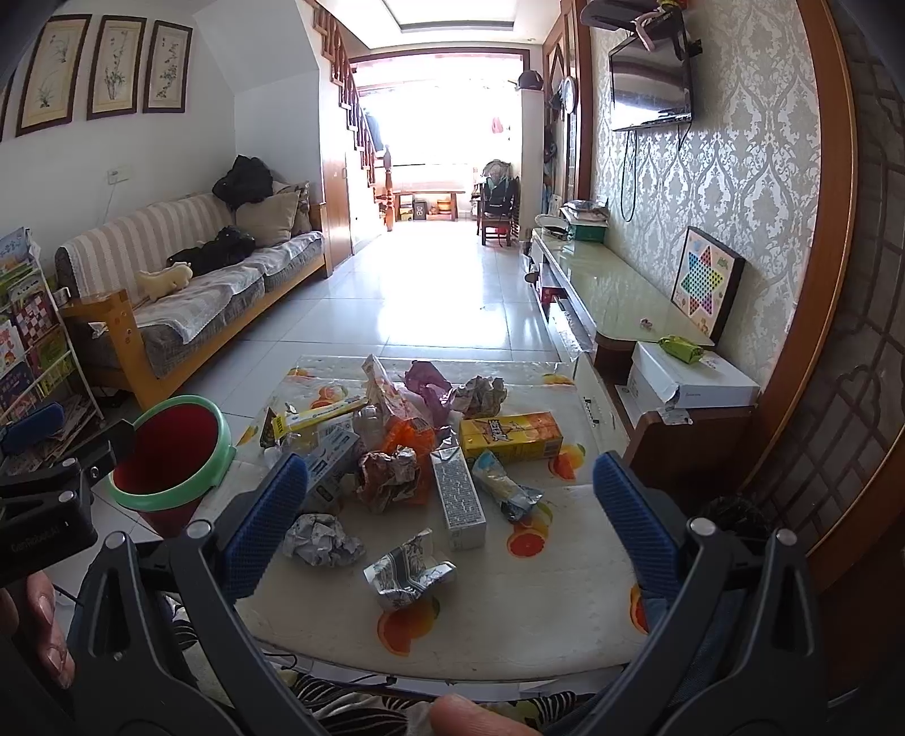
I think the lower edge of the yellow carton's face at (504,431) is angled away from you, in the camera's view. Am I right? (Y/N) N
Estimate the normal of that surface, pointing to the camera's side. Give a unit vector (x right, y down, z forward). x=0.03, y=-0.84, z=-0.54
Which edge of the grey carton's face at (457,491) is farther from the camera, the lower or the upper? The upper edge
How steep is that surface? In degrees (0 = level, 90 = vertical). 2 degrees
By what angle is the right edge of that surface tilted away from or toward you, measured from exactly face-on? 2 degrees toward me
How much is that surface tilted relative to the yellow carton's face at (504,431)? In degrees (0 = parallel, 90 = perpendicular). 4 degrees
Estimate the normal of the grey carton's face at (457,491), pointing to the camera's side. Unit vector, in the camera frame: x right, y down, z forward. x=-0.03, y=-0.84, z=-0.55
